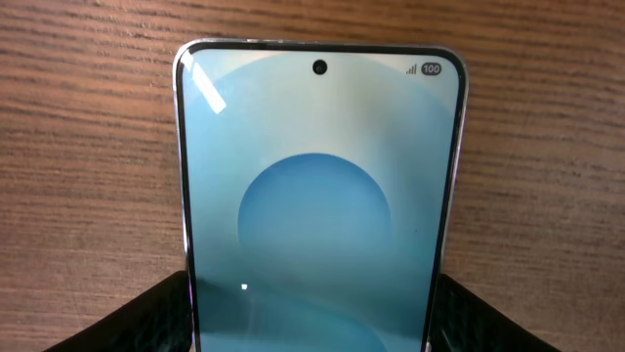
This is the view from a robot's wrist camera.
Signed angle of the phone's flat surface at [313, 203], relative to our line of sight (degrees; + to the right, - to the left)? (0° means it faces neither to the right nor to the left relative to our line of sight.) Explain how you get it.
Normal (right, down, forward): [0.03, 0.22, -0.98]
Result: 2
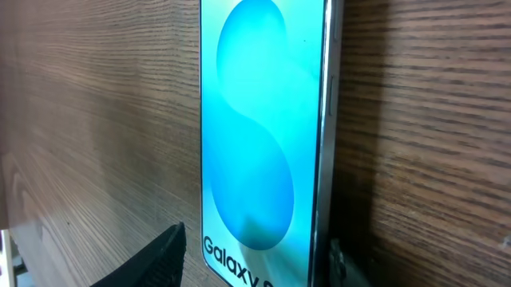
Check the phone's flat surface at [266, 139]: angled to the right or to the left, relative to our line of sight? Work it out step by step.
Normal (right, down, forward): [-0.68, 0.08, -0.72]
Result: Left
